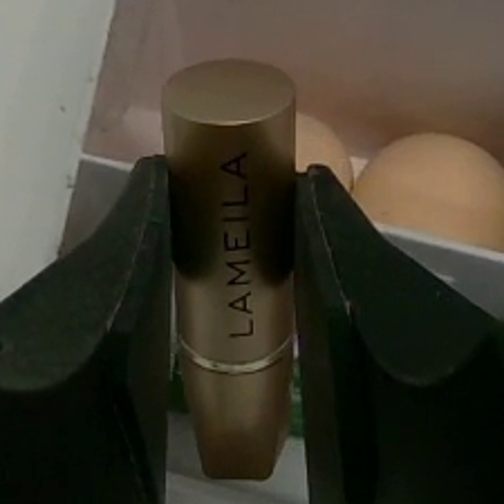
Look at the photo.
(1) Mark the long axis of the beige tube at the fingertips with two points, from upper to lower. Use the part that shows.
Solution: 232,61 and 237,479
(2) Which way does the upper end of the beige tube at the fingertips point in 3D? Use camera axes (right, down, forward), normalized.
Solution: x=0.00, y=-0.80, z=-0.59
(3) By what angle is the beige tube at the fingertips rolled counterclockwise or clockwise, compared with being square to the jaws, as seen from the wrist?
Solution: 0 degrees
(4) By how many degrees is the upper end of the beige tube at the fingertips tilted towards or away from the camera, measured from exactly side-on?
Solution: towards by 39 degrees
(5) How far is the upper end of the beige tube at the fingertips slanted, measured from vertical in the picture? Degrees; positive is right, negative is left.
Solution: -1
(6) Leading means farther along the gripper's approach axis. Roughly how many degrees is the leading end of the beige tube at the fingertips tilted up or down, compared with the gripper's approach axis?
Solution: up by 65 degrees
